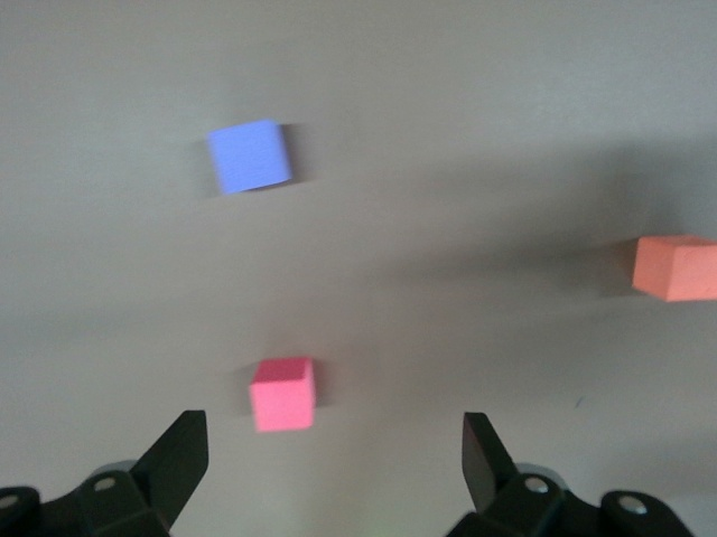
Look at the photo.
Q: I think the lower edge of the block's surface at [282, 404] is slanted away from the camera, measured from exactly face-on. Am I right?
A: yes
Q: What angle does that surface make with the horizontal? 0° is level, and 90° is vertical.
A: 0 deg
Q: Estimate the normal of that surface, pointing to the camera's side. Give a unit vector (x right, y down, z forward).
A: x=0.03, y=0.24, z=-0.97
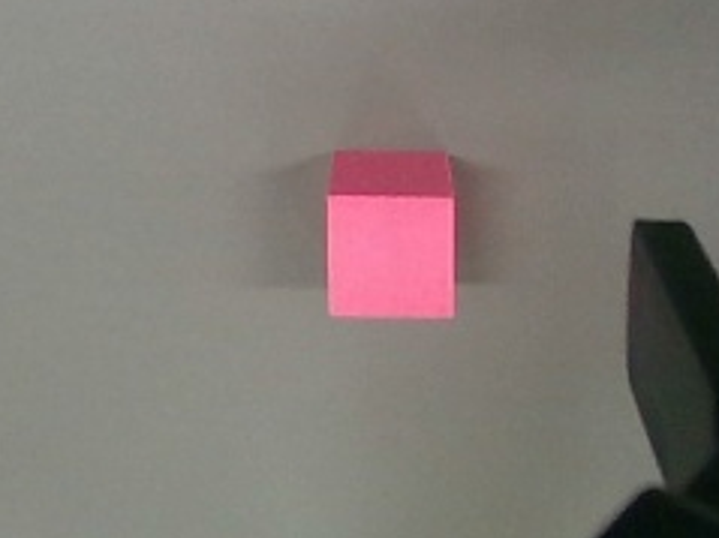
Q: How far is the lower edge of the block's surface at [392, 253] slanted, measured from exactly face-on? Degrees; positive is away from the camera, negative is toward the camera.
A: 25
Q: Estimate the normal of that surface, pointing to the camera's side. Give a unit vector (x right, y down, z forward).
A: x=-0.02, y=0.44, z=-0.90
